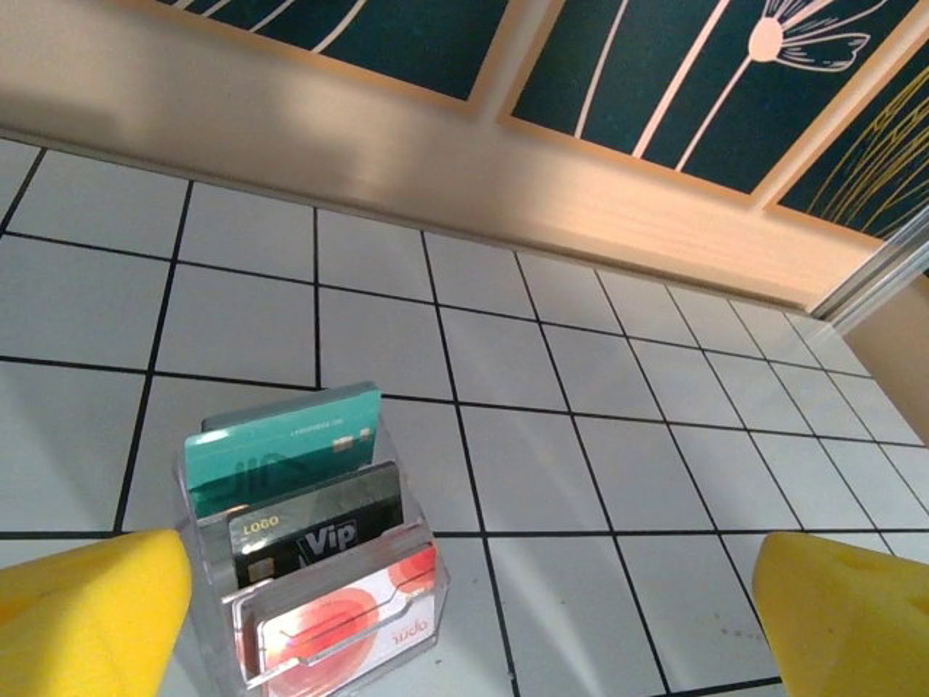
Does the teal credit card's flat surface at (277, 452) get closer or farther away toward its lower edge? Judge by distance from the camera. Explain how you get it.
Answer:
Normal (right, down, forward): x=0.62, y=0.41, z=-0.67
Result: Farther away.
